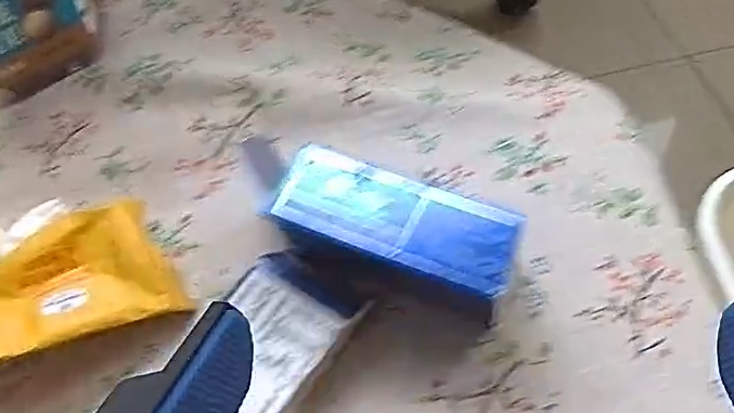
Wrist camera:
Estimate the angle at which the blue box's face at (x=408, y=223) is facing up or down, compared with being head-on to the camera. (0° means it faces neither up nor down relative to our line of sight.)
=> Up by 31 deg
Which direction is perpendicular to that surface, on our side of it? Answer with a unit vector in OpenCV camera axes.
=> [-0.15, -0.53, -0.84]
